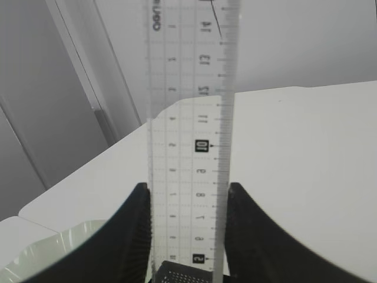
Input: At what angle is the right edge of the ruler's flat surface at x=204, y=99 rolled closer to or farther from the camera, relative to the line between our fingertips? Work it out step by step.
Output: Normal (right, down, forward): x=-0.07, y=0.27, z=-0.96
Line between the fingertips: x=1.00, y=-0.01, z=0.02
Result: Closer by 5°.
